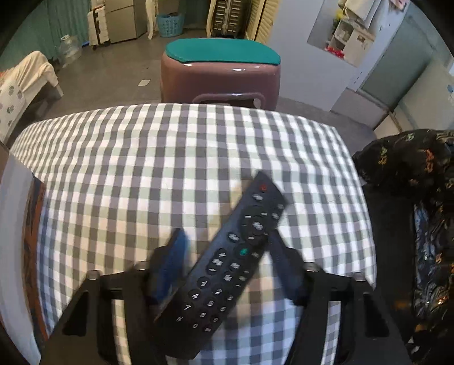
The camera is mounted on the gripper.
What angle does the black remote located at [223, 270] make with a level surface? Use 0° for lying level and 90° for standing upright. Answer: 7°
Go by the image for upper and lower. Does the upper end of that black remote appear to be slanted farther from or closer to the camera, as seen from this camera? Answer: Farther
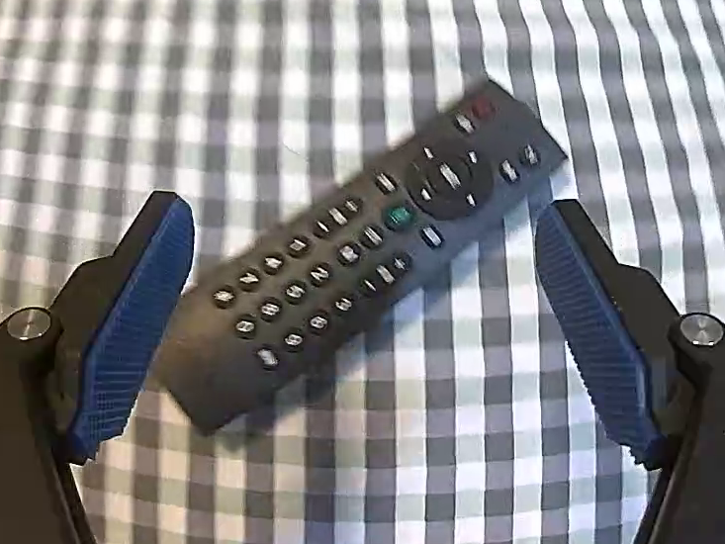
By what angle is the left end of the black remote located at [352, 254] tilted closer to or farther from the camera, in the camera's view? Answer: 8° closer
